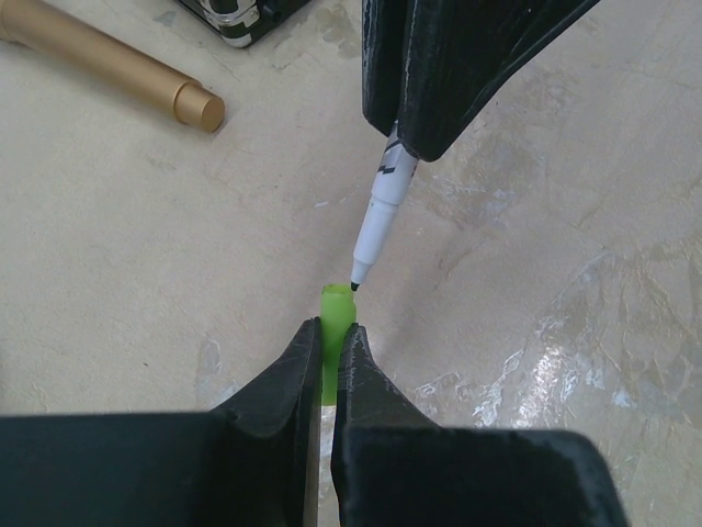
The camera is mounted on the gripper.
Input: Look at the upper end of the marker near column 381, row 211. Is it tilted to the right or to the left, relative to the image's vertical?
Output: right
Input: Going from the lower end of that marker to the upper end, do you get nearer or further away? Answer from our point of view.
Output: nearer
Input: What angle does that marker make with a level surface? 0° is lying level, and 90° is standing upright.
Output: 47 degrees
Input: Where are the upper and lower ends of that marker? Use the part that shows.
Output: column 410, row 128 and column 353, row 290
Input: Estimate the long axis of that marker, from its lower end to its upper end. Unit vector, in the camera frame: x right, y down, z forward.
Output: [0.27, -0.82, -0.50]
